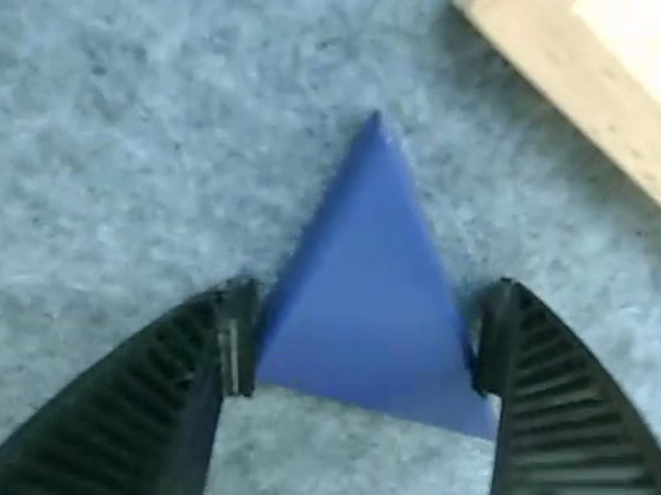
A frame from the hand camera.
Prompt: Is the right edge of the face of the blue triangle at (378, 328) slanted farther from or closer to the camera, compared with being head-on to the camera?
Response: farther

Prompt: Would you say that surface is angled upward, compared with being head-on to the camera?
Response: no

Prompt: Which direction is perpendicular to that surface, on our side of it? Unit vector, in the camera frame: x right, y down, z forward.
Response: (0.11, 0.58, -0.81)

